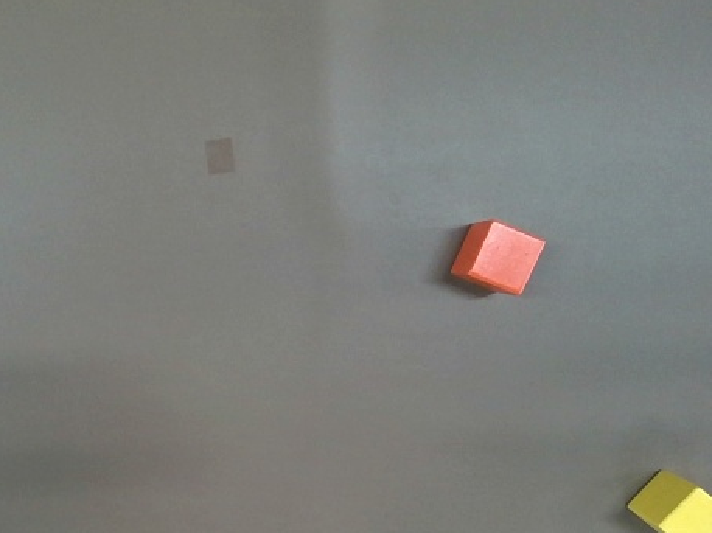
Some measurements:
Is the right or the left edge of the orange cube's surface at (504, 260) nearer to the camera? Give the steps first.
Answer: Normal (right, down, forward): [0.23, -0.03, -0.97]
Result: left
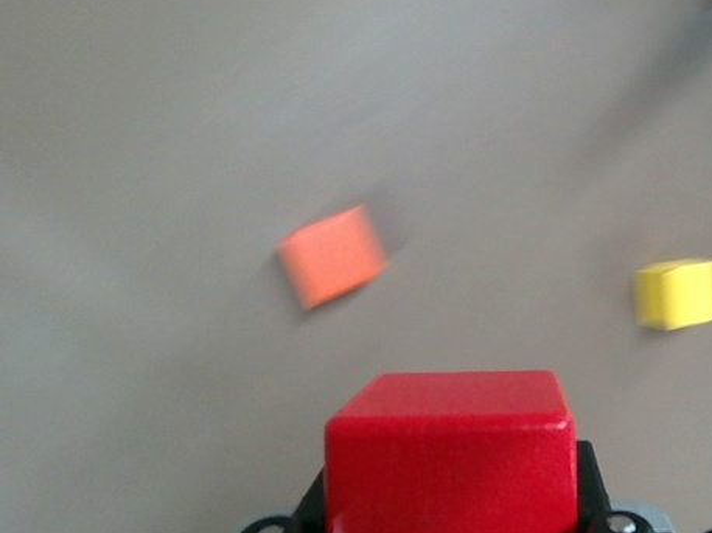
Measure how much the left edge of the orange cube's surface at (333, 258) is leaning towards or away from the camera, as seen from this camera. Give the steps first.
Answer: Normal (right, down, forward): [0.11, -0.02, -0.99]
Result: towards by 4°
